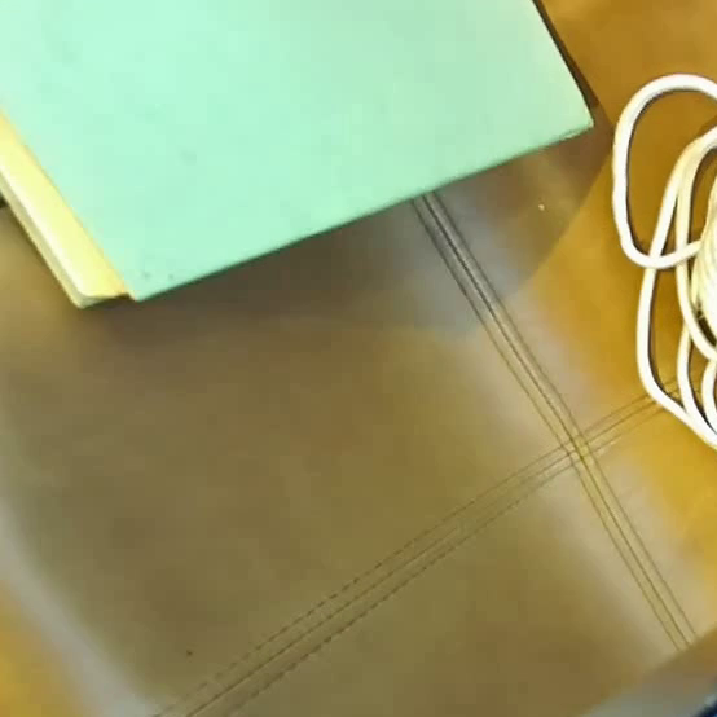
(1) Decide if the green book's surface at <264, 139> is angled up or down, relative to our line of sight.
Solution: Up.
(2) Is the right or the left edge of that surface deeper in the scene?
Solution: Right.
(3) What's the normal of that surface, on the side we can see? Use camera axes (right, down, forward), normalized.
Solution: x=0.39, y=-0.21, z=-0.90
